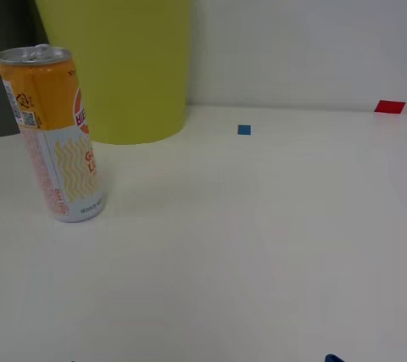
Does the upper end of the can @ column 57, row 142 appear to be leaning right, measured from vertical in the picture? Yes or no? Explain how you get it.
Ends: upper column 31, row 45; lower column 78, row 221
Result: No
